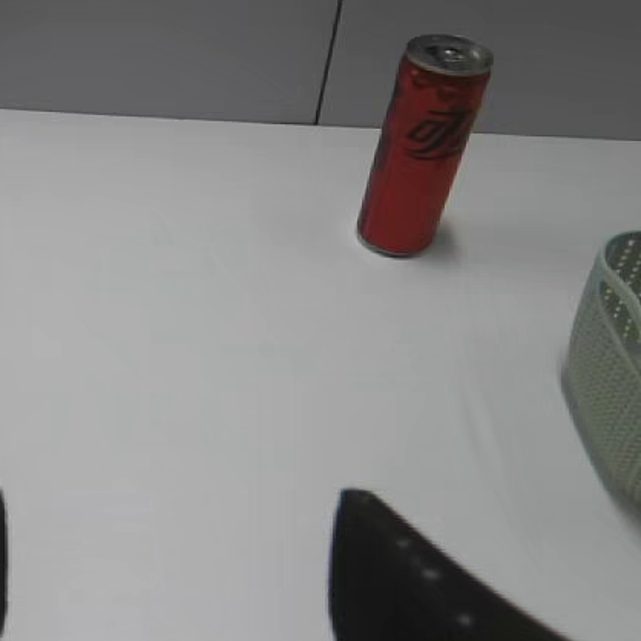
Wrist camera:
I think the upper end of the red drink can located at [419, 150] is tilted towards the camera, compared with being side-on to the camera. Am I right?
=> Yes.
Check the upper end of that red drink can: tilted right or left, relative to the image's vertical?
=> Right.
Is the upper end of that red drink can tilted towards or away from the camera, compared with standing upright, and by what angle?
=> Away by 2 degrees.
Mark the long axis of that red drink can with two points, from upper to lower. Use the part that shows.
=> [456, 36] and [386, 254]
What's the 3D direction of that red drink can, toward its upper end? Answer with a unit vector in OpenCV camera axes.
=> (0.18, -0.73, -0.65)
